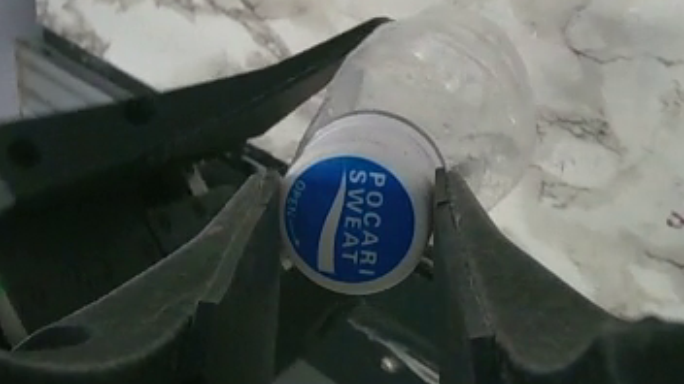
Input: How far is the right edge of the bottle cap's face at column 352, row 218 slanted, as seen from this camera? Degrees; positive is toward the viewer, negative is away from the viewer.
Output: 2
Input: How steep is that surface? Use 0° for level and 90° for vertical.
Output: 42 degrees
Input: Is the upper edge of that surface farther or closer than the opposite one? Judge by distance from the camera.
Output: Closer
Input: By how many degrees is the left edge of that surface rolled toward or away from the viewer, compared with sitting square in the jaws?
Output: Toward the viewer by 2 degrees
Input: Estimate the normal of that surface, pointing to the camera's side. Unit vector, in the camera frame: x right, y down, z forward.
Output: x=-0.05, y=0.18, z=-0.98
